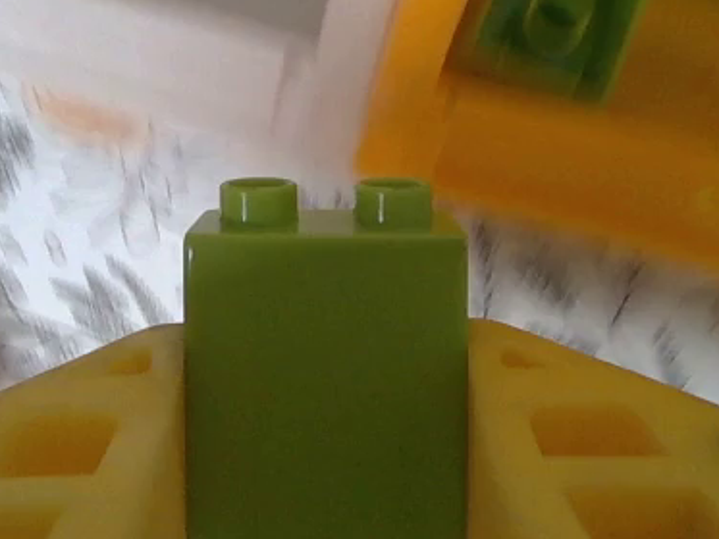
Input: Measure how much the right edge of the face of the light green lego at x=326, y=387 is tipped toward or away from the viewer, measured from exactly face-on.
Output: 0 degrees.
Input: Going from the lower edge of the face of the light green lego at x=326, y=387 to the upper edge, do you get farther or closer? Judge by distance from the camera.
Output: Closer.
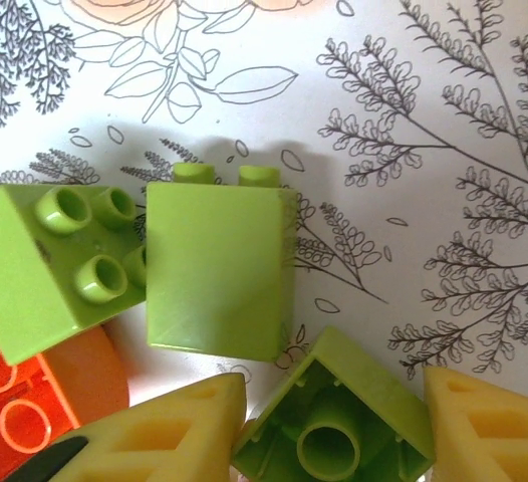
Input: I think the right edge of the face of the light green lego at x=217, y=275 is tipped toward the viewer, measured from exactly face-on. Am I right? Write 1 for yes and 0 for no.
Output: 1
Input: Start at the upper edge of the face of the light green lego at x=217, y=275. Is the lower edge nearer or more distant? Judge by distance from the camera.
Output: More distant.
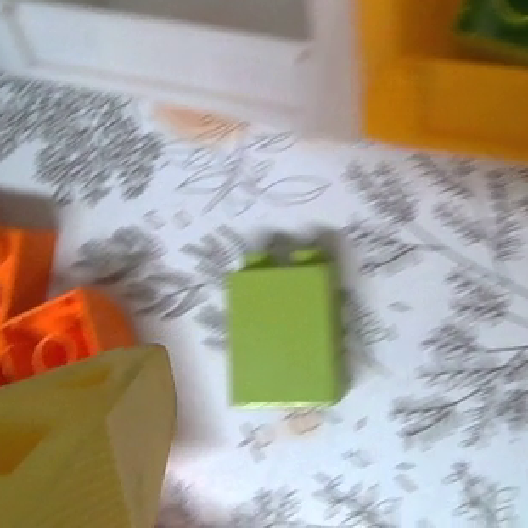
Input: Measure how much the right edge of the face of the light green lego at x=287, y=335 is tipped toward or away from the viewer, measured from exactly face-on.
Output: Toward the viewer by 16 degrees.
